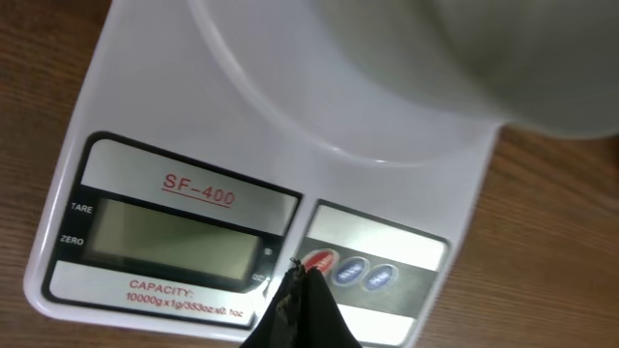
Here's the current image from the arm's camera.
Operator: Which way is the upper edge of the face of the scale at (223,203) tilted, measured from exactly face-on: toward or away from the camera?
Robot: toward
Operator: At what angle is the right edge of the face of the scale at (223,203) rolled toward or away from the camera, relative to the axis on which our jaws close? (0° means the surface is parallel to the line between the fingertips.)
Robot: 17° away
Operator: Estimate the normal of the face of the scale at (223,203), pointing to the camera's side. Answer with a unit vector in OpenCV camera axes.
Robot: [0.29, 0.19, -0.94]
